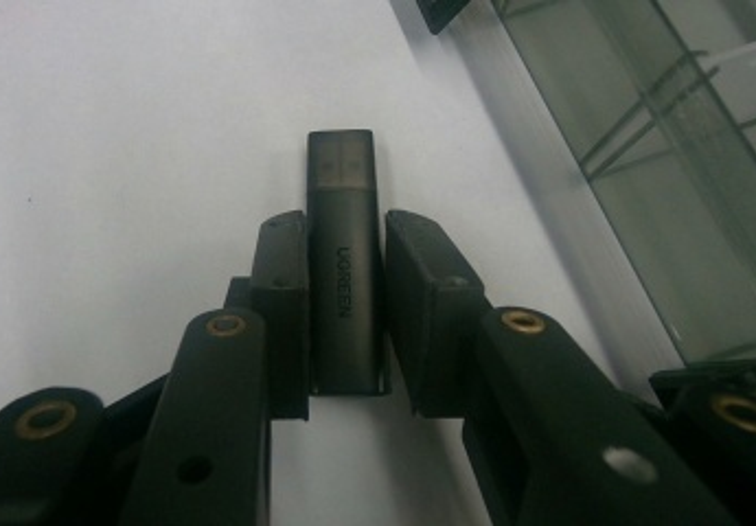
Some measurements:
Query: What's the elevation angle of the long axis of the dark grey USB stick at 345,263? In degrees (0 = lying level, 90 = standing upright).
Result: 3°
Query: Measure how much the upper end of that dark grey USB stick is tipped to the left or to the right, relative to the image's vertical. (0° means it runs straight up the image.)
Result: 1° left
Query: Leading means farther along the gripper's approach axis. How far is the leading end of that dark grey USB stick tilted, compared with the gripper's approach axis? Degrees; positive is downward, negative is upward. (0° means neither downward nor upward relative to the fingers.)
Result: -55
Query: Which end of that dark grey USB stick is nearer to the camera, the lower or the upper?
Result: lower
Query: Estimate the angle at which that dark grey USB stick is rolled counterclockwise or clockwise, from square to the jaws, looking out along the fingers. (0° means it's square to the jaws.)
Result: 0°
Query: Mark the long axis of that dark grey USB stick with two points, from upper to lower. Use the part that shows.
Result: 343,131 and 347,395
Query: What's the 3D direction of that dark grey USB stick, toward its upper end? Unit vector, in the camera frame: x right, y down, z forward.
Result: (-0.03, -0.96, 0.29)
